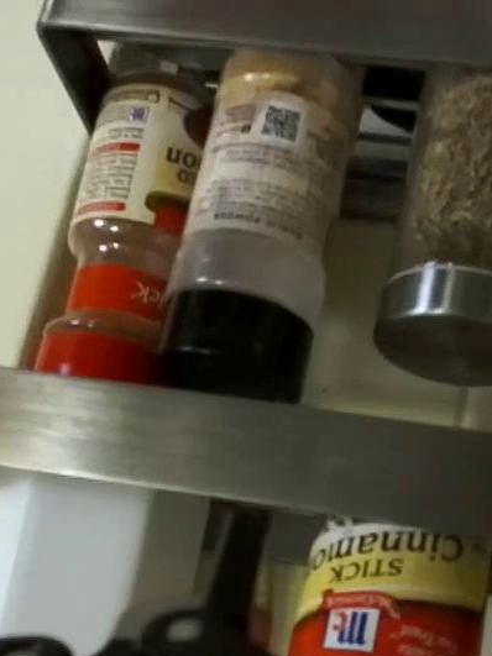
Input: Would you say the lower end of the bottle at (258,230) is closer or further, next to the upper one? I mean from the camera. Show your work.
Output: Ends: lower (222,397); upper (297,48)
Axis, upper to lower (right, down, forward): x=-0.20, y=0.92, z=-0.34
Result: closer
